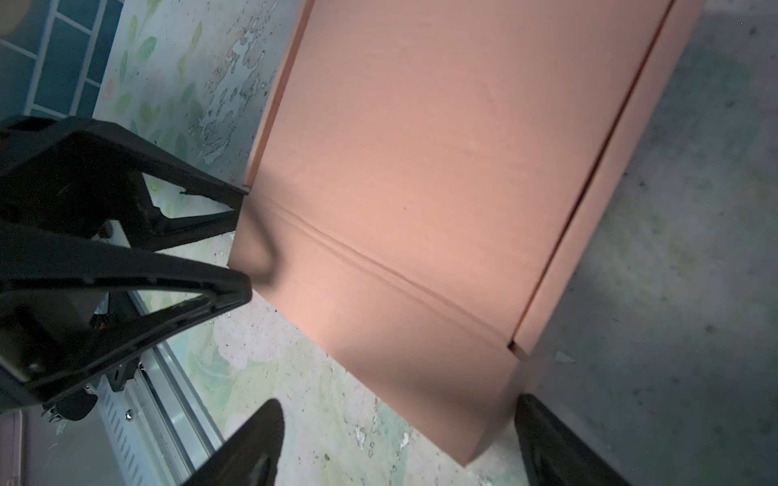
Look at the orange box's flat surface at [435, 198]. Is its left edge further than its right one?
Yes.

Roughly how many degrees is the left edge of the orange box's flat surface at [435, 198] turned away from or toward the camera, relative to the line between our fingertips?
Away by 29°.

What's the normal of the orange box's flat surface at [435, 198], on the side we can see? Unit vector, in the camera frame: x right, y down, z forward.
(-0.50, -0.10, -0.86)

